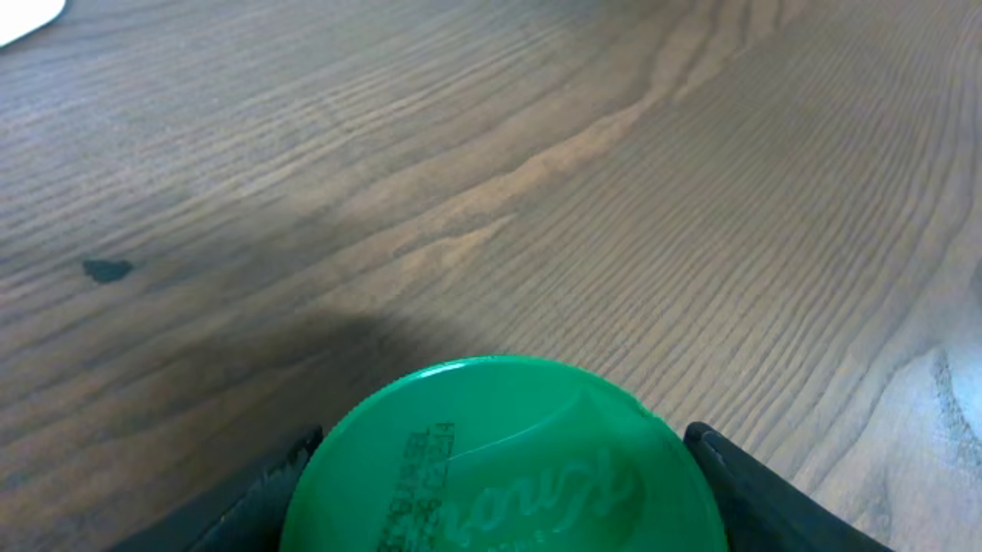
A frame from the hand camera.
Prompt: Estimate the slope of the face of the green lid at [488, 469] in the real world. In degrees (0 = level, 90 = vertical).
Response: 11°

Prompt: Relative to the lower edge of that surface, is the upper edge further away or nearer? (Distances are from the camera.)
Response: Further away

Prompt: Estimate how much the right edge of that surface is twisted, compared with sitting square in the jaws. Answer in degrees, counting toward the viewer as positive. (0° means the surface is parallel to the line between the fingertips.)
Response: 0

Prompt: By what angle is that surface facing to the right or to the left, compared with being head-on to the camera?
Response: 0°

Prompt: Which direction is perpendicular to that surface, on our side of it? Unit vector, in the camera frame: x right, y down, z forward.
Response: x=0.00, y=-0.57, z=-0.82

